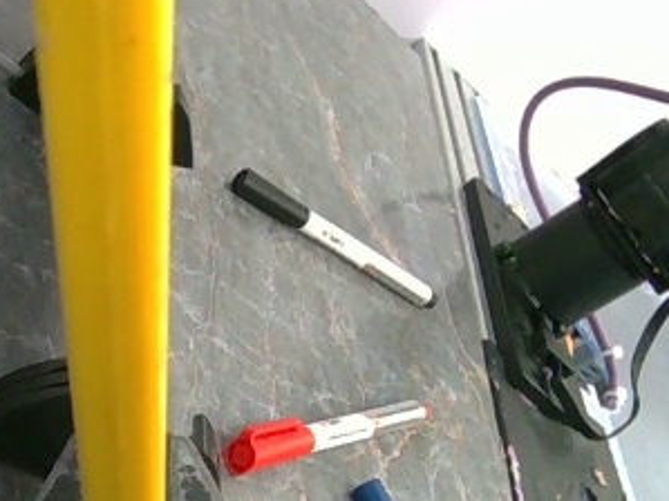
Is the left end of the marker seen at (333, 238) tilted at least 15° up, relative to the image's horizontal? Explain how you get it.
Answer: Ends: left (234, 176); right (434, 303)
Result: yes
